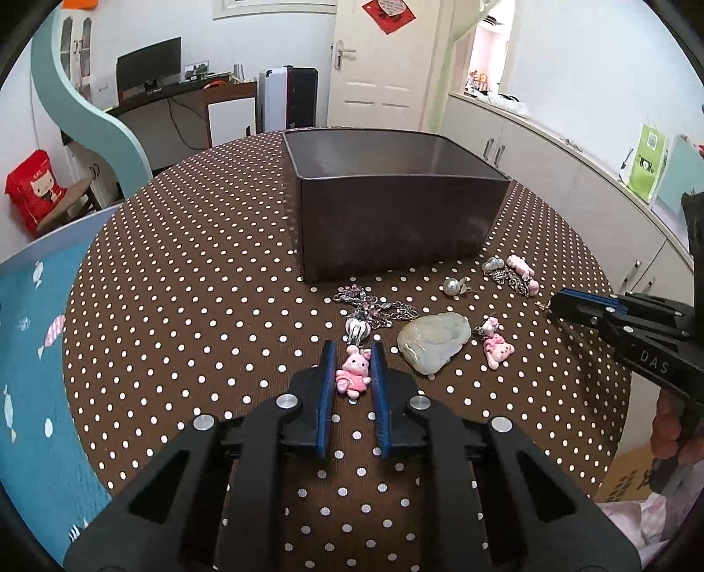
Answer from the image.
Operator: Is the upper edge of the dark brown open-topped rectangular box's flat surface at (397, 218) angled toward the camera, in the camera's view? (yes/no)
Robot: yes
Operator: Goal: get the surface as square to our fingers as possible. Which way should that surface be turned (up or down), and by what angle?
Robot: turn it 33° up
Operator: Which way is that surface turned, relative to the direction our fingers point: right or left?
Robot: right
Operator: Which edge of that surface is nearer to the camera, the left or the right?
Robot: the left edge
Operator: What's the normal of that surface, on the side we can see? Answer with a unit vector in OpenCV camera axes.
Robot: x=0.31, y=0.72, z=-0.62
